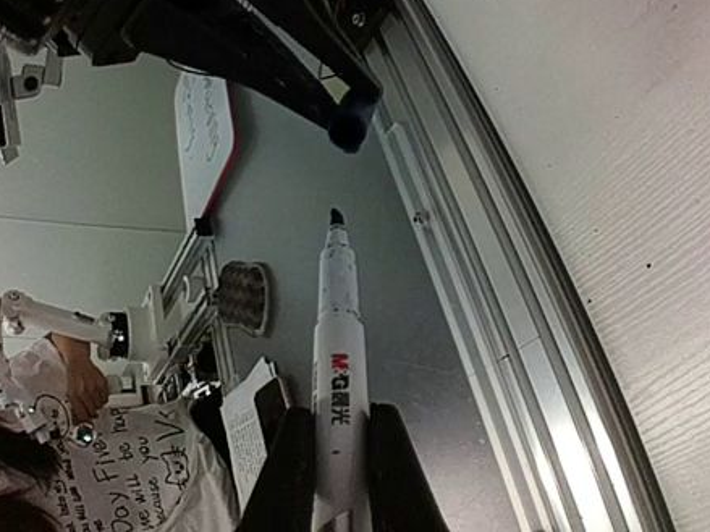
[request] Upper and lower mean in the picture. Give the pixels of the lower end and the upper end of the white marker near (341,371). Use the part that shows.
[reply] (342,531) and (341,211)
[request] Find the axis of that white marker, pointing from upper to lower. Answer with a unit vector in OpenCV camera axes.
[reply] (0.02, 0.69, -0.72)
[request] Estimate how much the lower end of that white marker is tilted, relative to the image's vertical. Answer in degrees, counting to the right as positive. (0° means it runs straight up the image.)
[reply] 0
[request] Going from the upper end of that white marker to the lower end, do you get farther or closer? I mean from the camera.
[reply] Closer.
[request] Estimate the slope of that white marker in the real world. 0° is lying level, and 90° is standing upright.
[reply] 22 deg.
